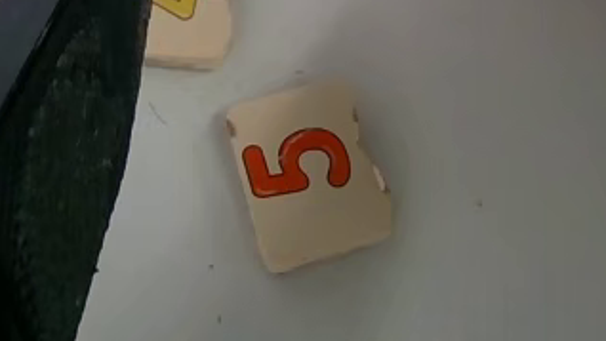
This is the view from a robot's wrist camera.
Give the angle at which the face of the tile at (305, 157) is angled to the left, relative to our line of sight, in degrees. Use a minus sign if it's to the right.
-3
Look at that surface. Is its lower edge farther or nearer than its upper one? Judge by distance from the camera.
nearer
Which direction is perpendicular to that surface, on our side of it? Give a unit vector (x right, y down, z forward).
x=0.05, y=-0.45, z=-0.89
